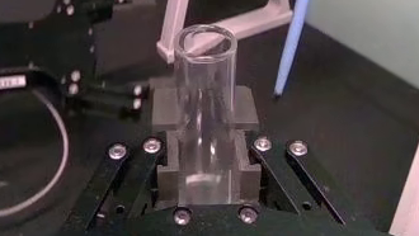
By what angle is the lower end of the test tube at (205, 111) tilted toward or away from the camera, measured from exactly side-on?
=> 31 degrees away
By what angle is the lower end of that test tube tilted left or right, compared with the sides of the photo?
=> 2 degrees right
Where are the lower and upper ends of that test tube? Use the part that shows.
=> (208, 205) and (203, 25)
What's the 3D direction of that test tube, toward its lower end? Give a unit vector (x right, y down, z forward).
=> (0.01, 0.86, 0.51)
